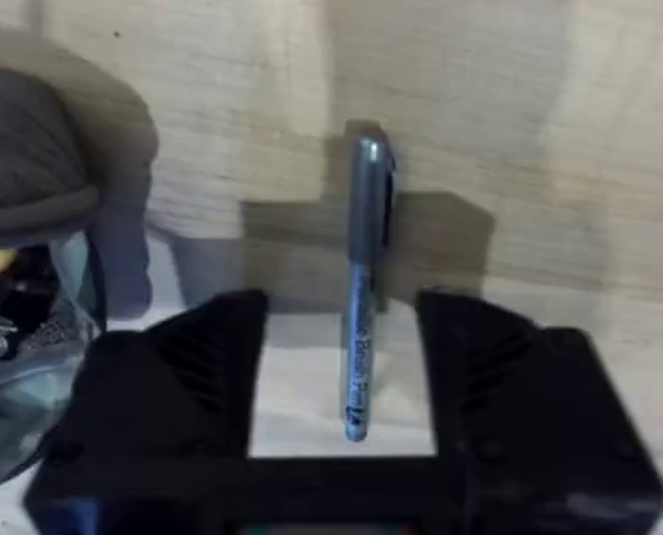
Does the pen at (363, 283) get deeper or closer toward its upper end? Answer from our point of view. Closer.
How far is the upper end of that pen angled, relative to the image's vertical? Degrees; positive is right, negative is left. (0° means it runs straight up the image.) 3
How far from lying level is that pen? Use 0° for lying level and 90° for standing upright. 1°.
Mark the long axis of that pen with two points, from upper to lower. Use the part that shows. (372, 129) and (355, 440)
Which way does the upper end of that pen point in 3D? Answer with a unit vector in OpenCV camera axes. x=0.01, y=-0.82, z=-0.57
